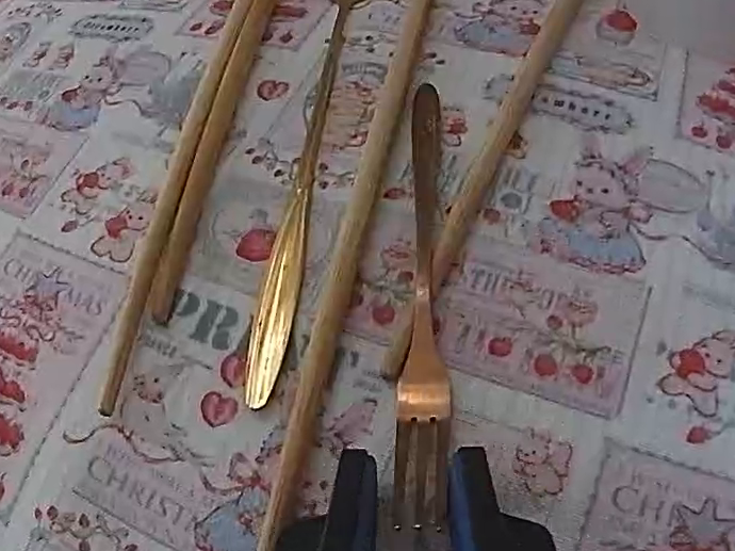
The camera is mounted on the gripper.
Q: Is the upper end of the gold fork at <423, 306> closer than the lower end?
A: no
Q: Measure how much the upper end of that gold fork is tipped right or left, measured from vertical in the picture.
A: right by 1 deg
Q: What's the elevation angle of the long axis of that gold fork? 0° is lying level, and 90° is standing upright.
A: 2 deg
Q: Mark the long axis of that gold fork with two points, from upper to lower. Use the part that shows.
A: <425, 83> and <421, 529>
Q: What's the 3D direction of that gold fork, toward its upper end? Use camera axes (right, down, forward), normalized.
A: (0.05, -0.83, 0.55)
